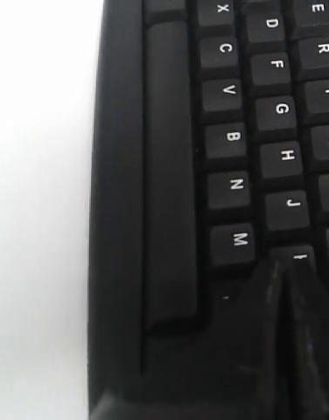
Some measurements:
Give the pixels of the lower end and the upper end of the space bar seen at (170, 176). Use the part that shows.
(172, 328) and (166, 20)

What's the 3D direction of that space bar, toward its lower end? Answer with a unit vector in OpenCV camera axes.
[0.02, 0.95, -0.31]

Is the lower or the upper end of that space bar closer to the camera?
Lower.

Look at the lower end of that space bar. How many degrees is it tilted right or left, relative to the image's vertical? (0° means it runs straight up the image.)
1° right.

